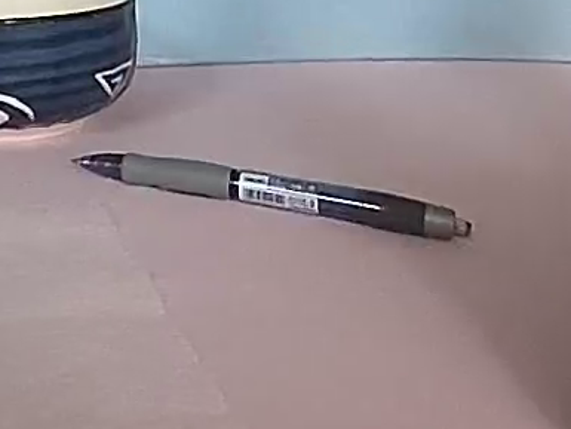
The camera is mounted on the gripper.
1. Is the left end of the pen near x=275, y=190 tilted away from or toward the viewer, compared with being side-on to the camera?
Away from the viewer
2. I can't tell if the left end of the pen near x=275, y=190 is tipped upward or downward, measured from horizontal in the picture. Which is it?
Upward
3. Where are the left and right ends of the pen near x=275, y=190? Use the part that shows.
x=74, y=160 and x=471, y=229
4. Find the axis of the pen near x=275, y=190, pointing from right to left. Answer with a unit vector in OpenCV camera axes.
[-0.97, -0.14, 0.20]
